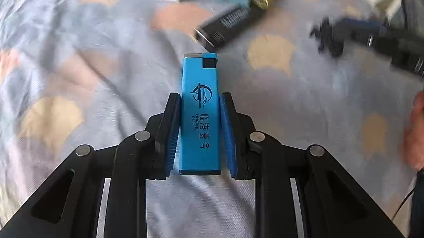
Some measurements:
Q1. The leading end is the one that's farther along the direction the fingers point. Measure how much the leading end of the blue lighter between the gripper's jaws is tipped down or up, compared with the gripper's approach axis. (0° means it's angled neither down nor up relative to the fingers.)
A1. 37° up

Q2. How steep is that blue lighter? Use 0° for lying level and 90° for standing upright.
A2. 1°

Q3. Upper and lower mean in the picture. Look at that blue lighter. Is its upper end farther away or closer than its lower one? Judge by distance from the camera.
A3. Farther away

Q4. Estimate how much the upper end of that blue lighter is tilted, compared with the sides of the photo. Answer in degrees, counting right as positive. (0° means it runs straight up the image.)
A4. 1

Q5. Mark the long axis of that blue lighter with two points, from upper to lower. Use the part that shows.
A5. (201, 52) and (199, 175)

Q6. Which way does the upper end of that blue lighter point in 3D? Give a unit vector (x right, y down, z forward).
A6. [-0.01, -0.96, 0.29]

